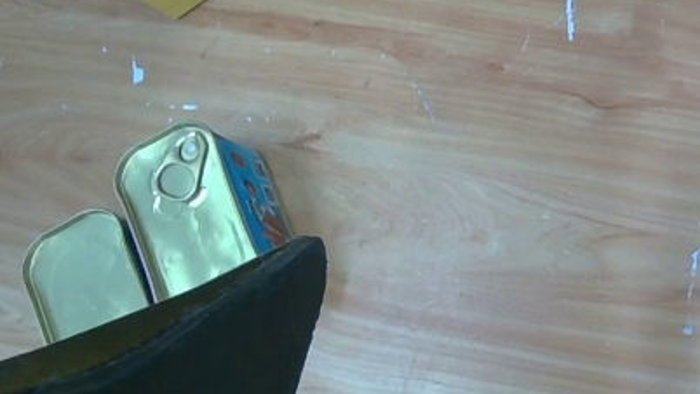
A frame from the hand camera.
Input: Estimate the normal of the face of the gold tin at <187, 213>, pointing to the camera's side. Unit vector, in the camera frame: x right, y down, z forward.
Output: (-0.42, -0.13, -0.90)
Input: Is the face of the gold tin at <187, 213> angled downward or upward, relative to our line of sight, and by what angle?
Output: upward by 8°
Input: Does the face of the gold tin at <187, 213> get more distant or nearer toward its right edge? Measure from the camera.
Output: nearer
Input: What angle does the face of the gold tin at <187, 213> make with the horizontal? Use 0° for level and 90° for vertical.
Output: 2°
